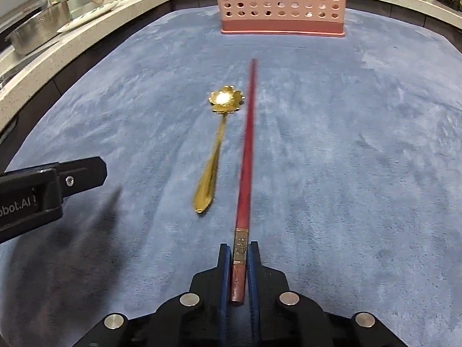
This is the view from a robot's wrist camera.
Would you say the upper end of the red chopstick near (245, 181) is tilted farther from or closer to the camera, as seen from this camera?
Farther from the camera.
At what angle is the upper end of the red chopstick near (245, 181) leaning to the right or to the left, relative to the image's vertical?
4 deg to the right.
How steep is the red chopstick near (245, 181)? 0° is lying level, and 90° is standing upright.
1 deg.
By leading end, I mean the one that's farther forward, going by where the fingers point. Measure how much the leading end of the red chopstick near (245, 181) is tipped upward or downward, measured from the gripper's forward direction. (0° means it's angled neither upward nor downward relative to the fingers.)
41 deg upward.
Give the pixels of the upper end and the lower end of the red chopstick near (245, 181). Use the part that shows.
(254, 58) and (236, 305)
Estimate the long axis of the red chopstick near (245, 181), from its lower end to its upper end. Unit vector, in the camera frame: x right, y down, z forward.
[0.09, -0.78, 0.62]
